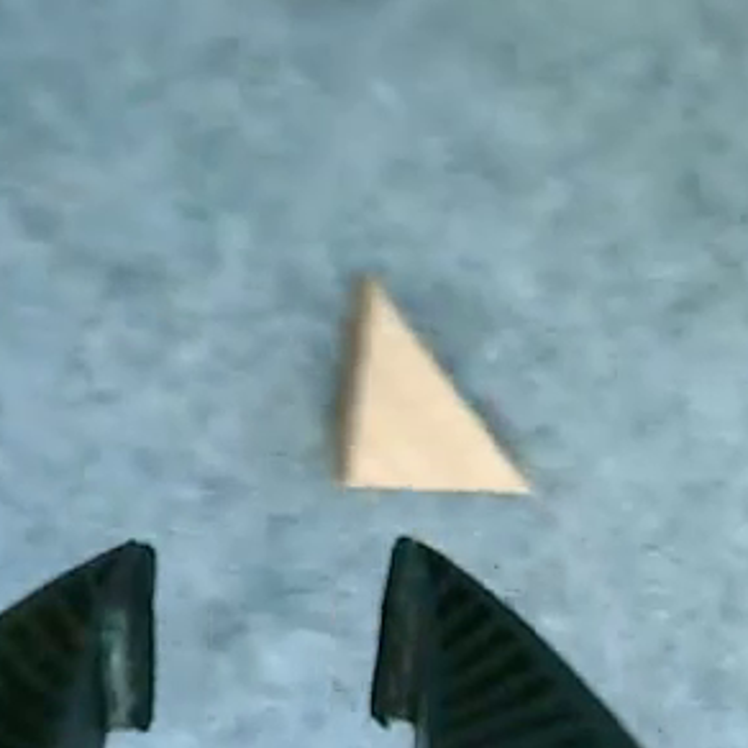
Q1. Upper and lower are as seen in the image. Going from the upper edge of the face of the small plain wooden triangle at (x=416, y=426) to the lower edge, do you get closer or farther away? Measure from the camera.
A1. farther away

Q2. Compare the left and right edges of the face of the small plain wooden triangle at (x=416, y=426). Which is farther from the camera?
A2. right

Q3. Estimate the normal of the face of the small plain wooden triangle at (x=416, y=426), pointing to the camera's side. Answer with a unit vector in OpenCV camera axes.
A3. x=0.16, y=0.33, z=-0.93

